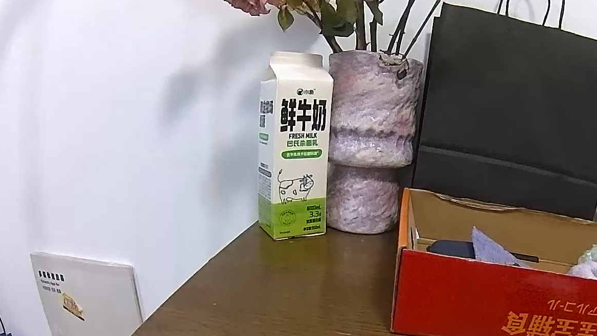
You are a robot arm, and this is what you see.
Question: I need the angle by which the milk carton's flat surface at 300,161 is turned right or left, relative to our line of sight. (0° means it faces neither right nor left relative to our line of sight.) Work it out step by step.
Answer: Normal (right, down, forward): (0.36, 0.14, -0.92)
Result: 21° right

